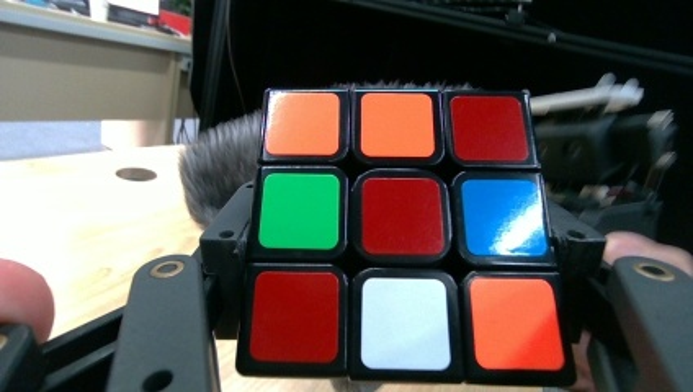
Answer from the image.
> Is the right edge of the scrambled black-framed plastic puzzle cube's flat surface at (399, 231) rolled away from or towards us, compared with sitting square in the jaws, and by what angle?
4° towards
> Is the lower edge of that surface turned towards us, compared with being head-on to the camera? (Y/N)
Y
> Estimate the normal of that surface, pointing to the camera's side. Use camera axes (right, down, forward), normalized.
[-0.06, -0.28, -0.96]
